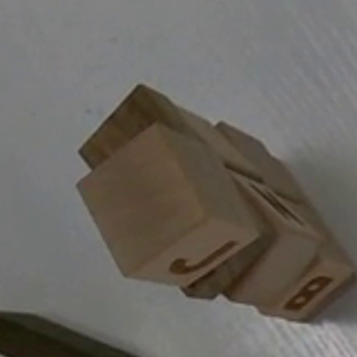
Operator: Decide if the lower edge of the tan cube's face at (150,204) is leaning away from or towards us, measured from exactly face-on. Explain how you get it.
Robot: Normal (right, down, forward): (-0.52, -0.18, -0.83)
Result: towards
